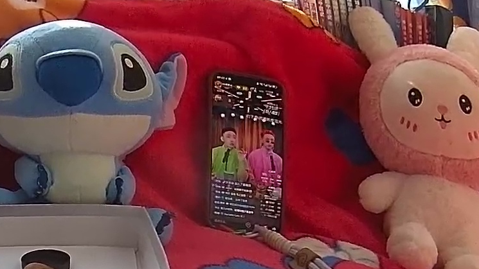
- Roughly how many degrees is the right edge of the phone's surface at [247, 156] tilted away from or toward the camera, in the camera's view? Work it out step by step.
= Normal (right, down, forward): x=0.23, y=-0.25, z=-0.94
Result: Away by 14 degrees.
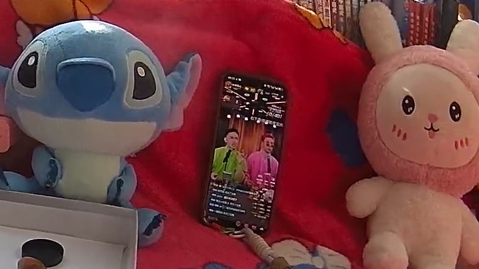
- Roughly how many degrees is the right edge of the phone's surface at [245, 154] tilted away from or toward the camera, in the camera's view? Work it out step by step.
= Normal (right, down, forward): x=0.16, y=-0.14, z=-0.98
Result: Away by 10 degrees.
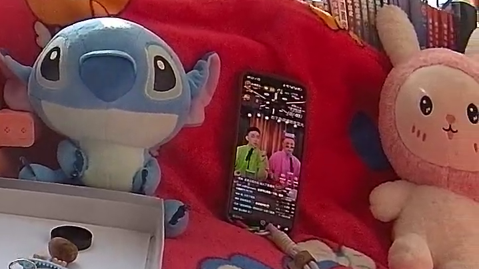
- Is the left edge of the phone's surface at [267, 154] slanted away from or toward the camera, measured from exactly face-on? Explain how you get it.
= Normal (right, down, forward): x=0.10, y=-0.19, z=-0.98
Result: Toward.
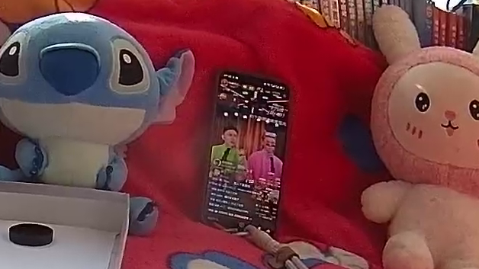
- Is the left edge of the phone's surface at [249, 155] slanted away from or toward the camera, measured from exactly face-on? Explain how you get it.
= Normal (right, down, forward): x=0.12, y=-0.25, z=-0.96
Result: Toward.
